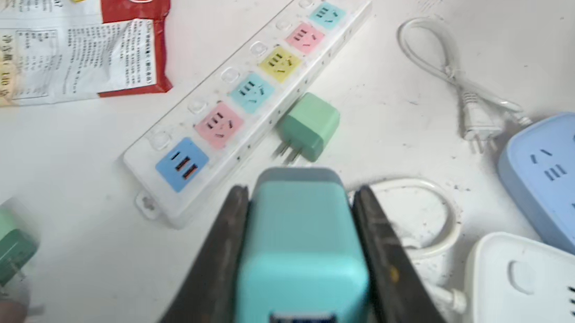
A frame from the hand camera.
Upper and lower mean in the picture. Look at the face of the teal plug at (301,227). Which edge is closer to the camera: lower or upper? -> the lower edge
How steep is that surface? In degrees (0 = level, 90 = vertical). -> 43 deg
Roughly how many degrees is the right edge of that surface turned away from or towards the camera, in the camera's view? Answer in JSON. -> {"direction": "away", "degrees": 3}
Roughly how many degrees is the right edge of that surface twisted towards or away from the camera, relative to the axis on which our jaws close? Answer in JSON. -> {"direction": "away", "degrees": 2}
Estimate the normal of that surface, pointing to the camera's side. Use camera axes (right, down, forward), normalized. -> (0.02, -0.92, -0.39)
